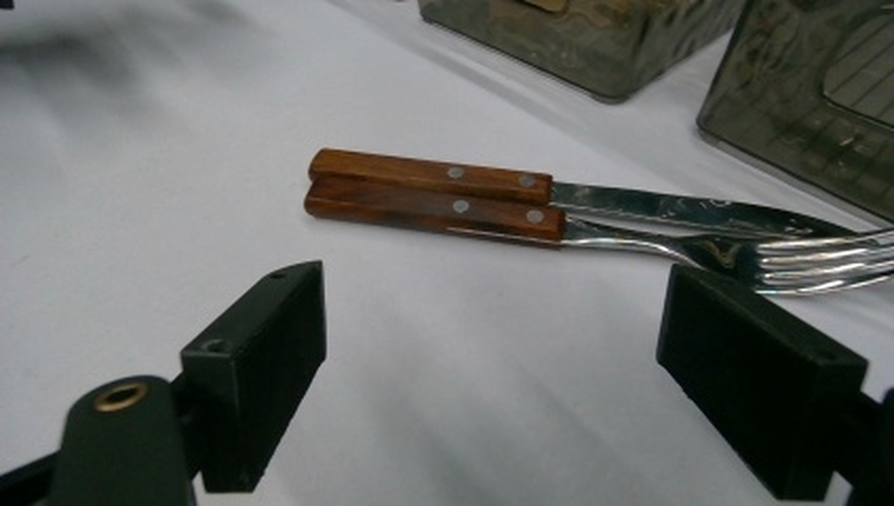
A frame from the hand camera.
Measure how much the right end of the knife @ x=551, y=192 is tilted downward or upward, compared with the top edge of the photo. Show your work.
Ends: right x=852, y=234; left x=309, y=160
Result: 8 degrees downward

